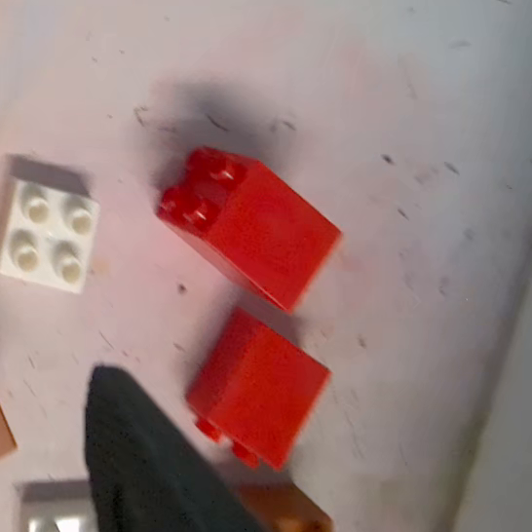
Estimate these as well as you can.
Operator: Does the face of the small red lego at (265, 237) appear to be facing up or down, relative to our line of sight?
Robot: down
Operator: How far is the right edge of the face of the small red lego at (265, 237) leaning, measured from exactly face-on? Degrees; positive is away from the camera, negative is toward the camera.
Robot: 33
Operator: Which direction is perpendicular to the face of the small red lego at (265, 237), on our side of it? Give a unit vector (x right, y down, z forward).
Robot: (0.52, 0.24, -0.82)
